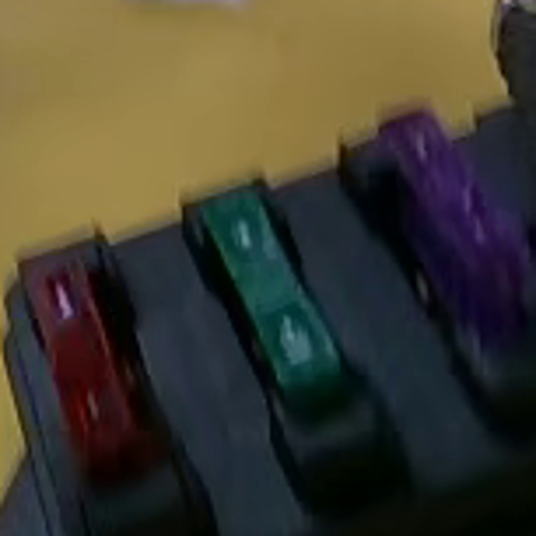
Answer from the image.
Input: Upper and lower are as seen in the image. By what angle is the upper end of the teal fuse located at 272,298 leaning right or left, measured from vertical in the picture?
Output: Left by 27 degrees.
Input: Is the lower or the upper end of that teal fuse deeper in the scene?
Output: The upper end.
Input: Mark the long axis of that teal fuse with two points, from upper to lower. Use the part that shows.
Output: 220,195 and 327,406
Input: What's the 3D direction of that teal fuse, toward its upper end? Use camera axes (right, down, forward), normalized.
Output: [-0.32, -0.61, 0.72]
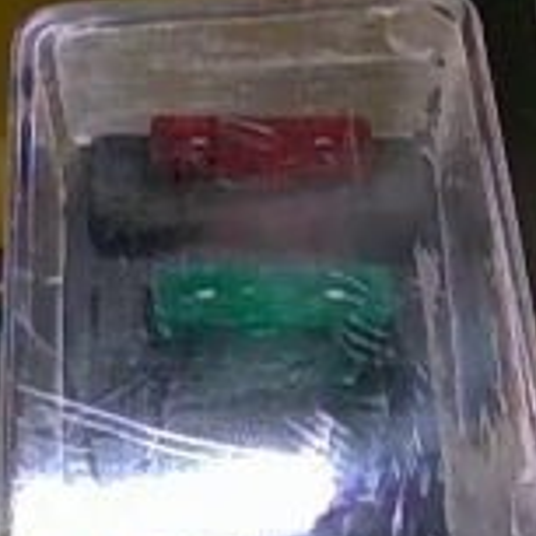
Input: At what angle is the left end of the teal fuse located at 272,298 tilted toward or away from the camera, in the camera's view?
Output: Away from the camera by 1 degree.
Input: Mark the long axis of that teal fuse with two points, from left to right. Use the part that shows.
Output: 152,298 and 394,299
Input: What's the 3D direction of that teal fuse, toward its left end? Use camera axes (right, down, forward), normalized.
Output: [-1.00, -0.01, 0.01]
